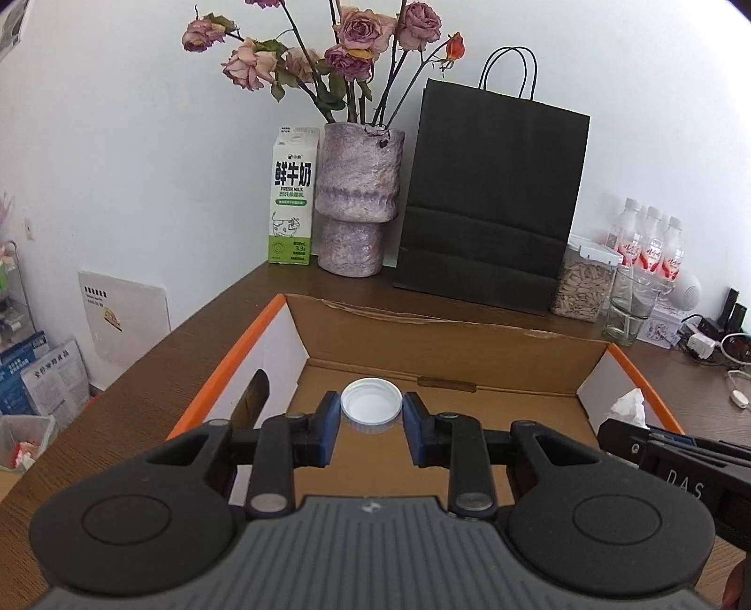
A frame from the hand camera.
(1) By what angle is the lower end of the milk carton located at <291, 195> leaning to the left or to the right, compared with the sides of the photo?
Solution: Left by 4°
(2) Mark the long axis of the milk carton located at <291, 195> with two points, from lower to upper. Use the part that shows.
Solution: <287, 263> and <298, 126>
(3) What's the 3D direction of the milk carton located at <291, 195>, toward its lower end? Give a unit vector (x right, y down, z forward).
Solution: x=-0.12, y=0.91, z=0.39
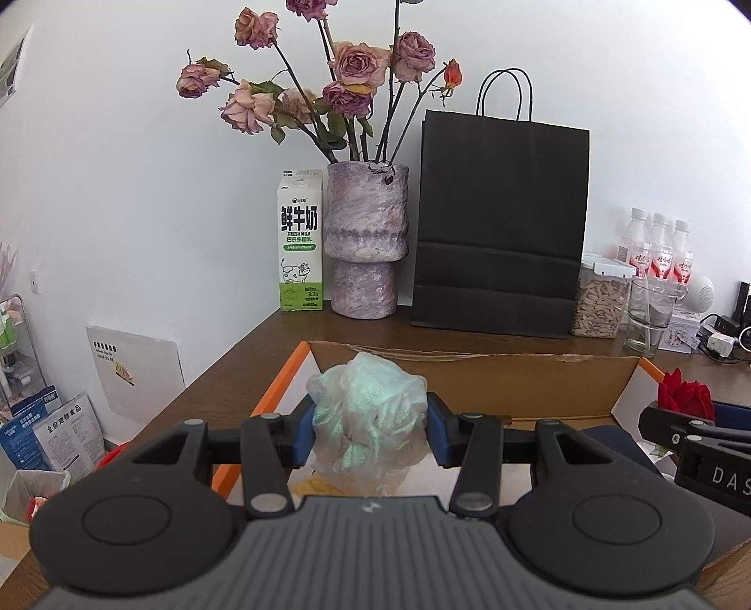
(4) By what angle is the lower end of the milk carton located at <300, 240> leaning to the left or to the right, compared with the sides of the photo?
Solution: Right by 2°
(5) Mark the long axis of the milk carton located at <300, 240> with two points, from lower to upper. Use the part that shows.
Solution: <303, 311> and <298, 169>
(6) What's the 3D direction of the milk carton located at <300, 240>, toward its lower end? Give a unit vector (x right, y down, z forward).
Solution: x=0.00, y=0.96, z=0.29
